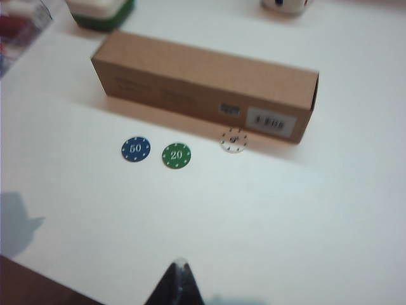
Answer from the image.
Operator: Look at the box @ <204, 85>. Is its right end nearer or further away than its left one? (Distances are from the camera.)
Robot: Nearer.
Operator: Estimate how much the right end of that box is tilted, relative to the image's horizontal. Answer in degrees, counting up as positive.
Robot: -14
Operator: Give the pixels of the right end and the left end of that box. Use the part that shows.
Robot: <312, 112> and <91, 57>
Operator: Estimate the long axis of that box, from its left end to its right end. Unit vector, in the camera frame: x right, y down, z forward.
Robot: [0.94, 0.28, -0.21]
